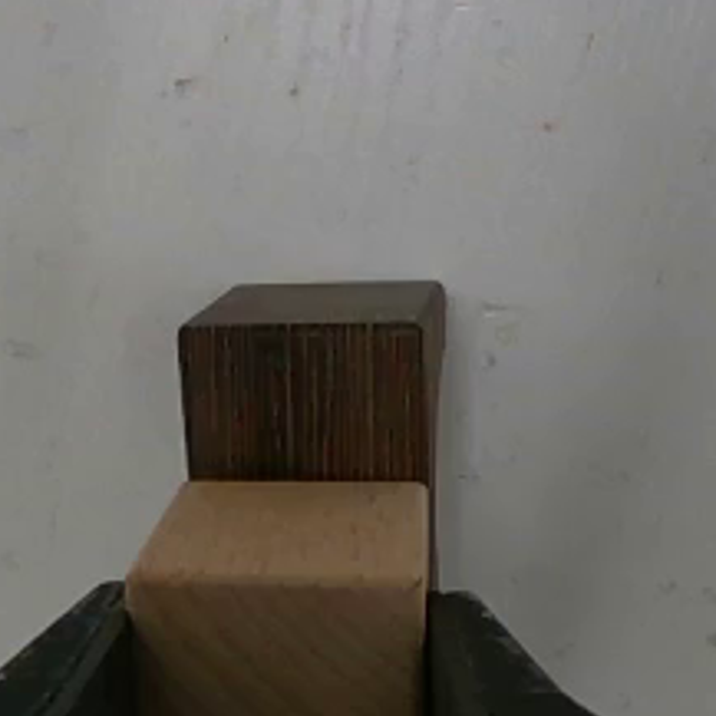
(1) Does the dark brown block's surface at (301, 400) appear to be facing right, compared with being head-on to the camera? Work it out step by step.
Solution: Normal (right, down, forward): (-0.14, 0.22, -0.97)
Result: Nope
